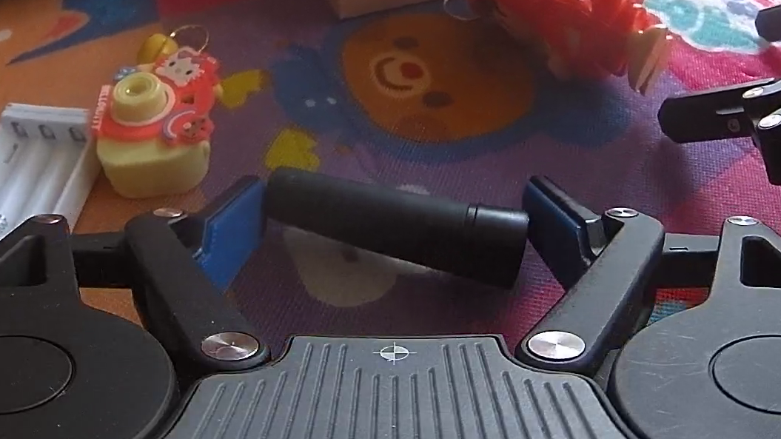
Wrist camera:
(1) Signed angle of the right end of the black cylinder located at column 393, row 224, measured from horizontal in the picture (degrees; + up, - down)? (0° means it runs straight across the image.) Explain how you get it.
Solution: Ends: right column 523, row 255; left column 265, row 187
Result: -15
